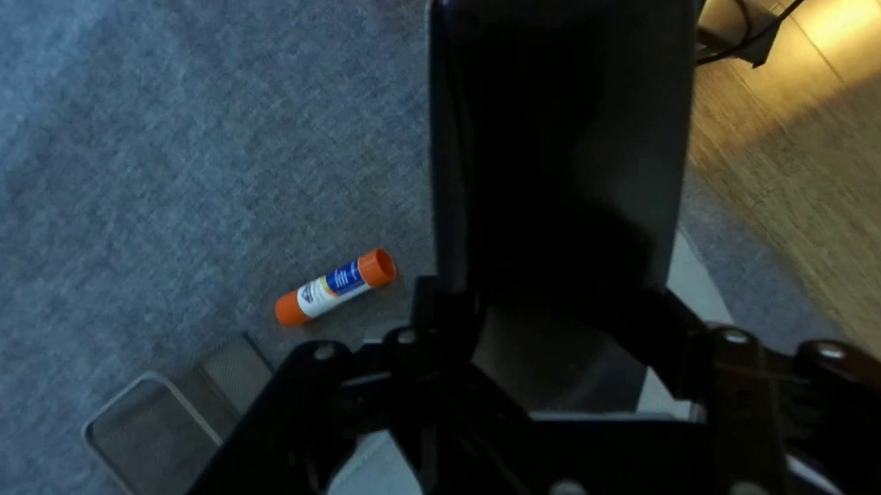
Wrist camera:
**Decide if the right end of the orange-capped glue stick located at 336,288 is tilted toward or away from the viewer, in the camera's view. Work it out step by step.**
Ends: right 392,259; left 277,319
Axis, left to right (right, down, forward): (0.83, -0.42, -0.37)
Result: toward

